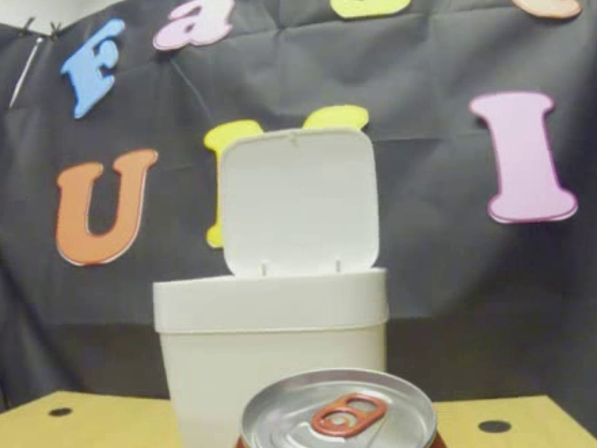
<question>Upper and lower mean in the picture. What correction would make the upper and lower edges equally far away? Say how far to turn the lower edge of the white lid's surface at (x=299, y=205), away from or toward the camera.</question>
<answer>turn it 7 degrees away from the camera</answer>
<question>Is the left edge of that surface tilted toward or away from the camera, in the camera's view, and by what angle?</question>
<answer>12 degrees away from the camera</answer>
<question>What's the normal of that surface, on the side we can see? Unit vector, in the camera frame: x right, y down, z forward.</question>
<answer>x=-0.21, y=-0.07, z=-0.98</answer>
